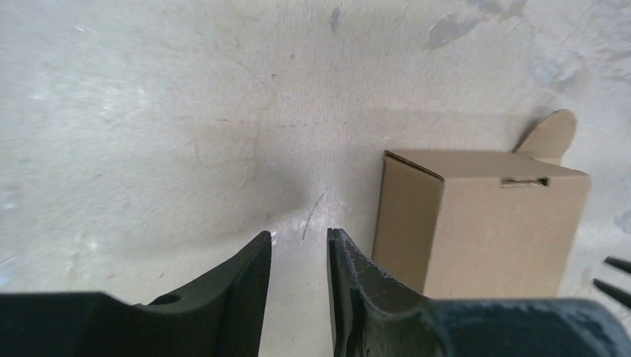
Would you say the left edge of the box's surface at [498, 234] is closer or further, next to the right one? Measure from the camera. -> closer
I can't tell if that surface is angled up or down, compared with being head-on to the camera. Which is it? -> down
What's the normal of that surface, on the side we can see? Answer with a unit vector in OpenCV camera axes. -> [0.30, 0.29, -0.91]
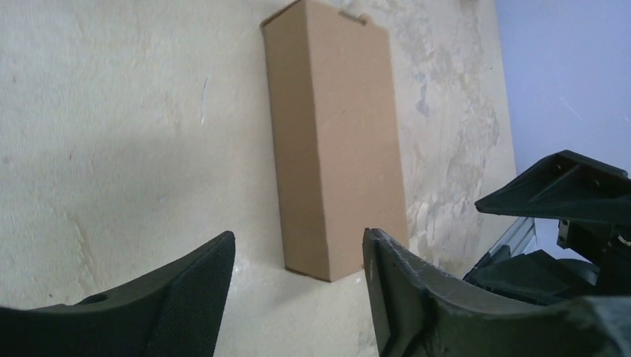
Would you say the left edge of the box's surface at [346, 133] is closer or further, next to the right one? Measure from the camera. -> closer
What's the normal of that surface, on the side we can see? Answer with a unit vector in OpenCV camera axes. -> [0.67, -0.05, -0.74]
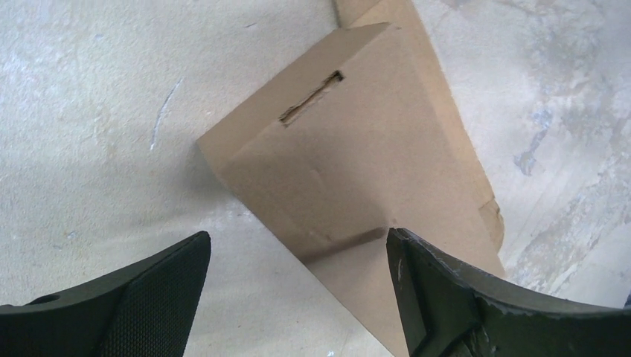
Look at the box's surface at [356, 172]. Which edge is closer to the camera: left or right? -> the left edge
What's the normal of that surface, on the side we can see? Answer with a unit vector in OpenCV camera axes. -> [0.40, 0.30, -0.87]
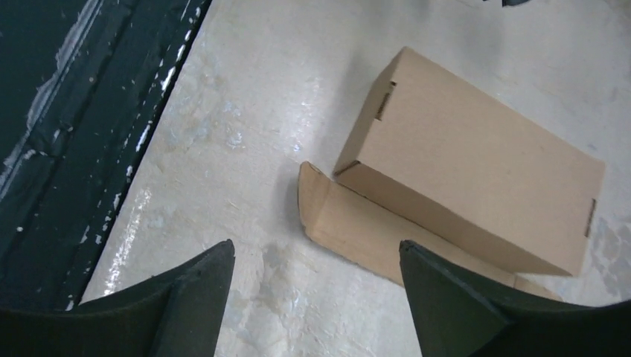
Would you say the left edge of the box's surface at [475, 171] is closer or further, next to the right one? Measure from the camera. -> closer
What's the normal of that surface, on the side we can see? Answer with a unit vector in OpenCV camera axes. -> [0.21, -0.17, -0.96]
